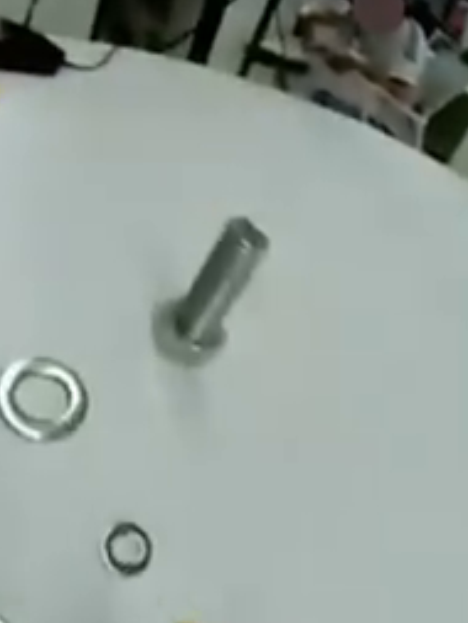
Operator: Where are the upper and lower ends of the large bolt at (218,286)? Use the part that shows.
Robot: (252,220) and (182,350)
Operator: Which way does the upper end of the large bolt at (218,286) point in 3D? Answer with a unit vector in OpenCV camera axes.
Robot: x=0.43, y=-0.68, z=-0.60
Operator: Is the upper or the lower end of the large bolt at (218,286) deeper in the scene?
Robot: lower
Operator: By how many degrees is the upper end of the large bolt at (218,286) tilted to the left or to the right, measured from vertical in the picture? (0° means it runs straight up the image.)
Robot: right by 28 degrees
